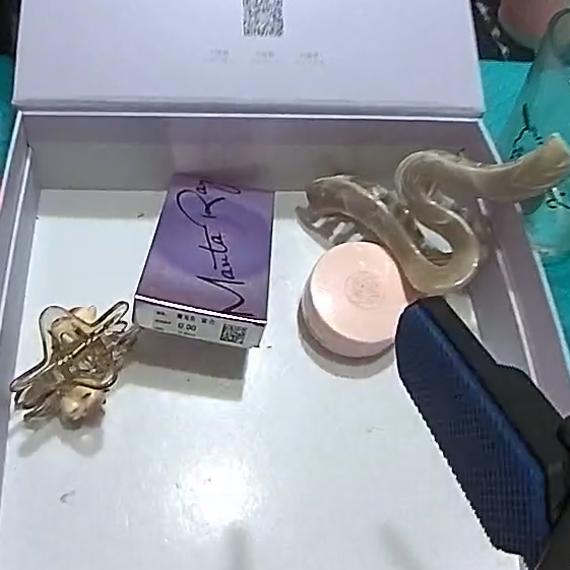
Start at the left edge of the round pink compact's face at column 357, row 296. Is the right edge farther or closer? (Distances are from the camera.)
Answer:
farther
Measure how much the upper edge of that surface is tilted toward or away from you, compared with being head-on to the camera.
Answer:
away from me by 26 degrees
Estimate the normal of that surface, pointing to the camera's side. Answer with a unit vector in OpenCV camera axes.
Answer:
(0.16, -0.43, -0.89)
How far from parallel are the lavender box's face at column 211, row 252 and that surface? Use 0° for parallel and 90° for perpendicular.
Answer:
21 degrees
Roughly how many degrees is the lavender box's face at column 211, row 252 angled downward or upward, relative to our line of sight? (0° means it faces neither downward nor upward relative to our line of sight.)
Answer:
upward by 49 degrees
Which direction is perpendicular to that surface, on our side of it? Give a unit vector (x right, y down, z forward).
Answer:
(0.23, -0.71, -0.66)
